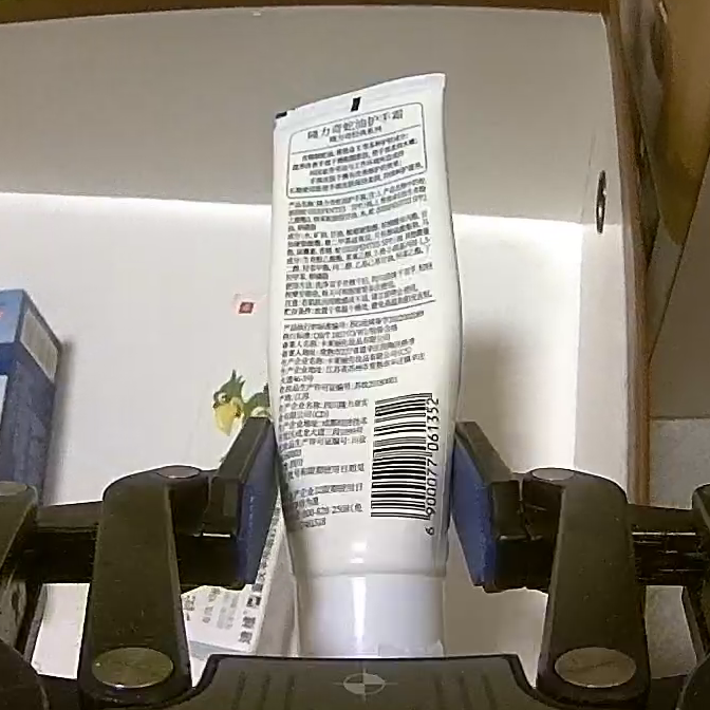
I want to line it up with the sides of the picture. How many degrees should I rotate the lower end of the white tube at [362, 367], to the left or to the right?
turn it 2 degrees left
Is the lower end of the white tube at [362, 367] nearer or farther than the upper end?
nearer
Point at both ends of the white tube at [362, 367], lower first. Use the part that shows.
[372, 658] and [352, 75]
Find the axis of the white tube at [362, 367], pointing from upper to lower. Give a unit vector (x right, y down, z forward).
x=0.03, y=0.92, z=-0.39
